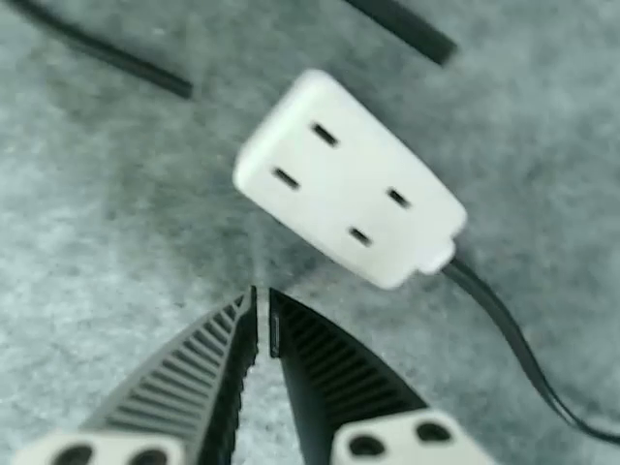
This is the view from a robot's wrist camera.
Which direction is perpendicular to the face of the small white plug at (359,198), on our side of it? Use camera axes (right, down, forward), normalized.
(-0.02, 0.49, -0.87)
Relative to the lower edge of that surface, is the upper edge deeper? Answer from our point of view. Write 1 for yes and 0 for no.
0
